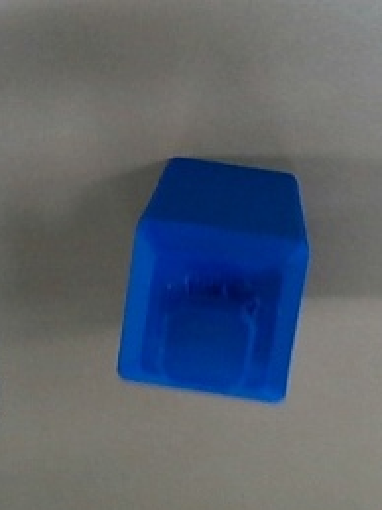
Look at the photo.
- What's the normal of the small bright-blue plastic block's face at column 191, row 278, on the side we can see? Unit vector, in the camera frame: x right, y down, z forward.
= [-0.11, 0.25, -0.96]
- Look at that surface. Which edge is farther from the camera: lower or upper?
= The lower edge.
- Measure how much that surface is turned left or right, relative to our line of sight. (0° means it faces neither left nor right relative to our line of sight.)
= 7 deg left.
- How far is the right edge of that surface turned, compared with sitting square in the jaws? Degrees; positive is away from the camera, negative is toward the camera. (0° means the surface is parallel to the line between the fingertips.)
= -2
